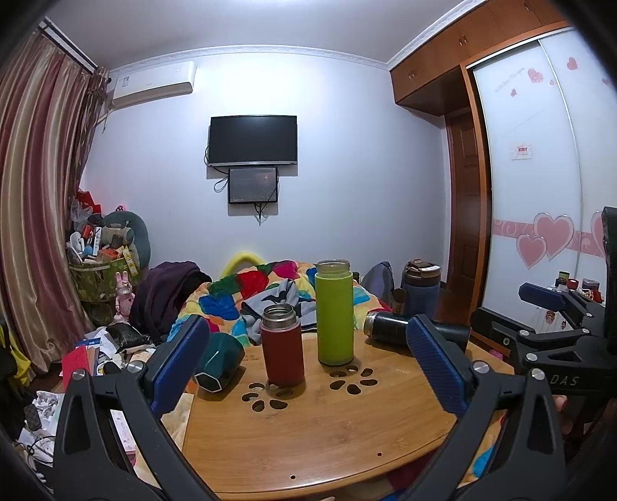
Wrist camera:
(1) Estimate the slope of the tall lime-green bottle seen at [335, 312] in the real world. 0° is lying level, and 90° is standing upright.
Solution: 88°.
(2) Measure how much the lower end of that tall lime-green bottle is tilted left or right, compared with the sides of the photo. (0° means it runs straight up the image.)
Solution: 1° right.
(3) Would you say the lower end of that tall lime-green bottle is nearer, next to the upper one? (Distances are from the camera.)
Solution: No.
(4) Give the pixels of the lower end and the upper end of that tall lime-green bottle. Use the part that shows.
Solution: [335, 365] and [334, 259]
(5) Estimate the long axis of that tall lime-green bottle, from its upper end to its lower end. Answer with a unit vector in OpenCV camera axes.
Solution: (0.04, 0.99, 0.13)
